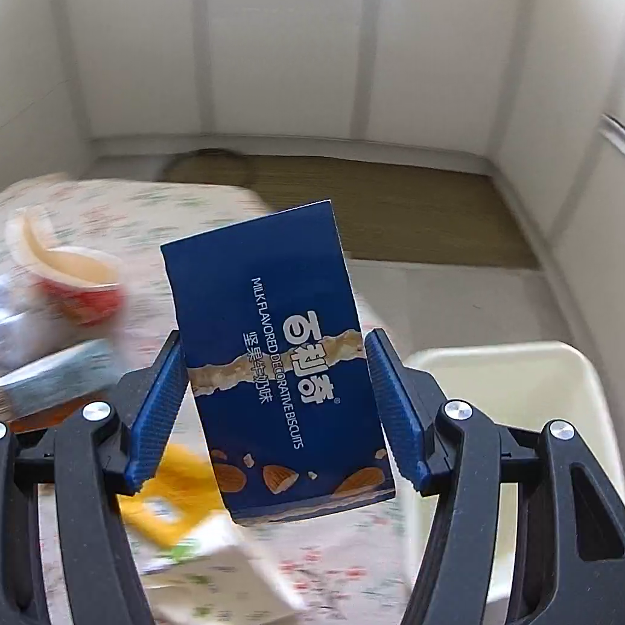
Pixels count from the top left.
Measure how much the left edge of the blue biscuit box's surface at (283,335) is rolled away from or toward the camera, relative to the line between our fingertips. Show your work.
Normal (right, down, forward): x=-0.02, y=0.03, z=-1.00
Line between the fingertips: x=1.00, y=-0.01, z=0.09
Result: Away from the camera by 7 degrees
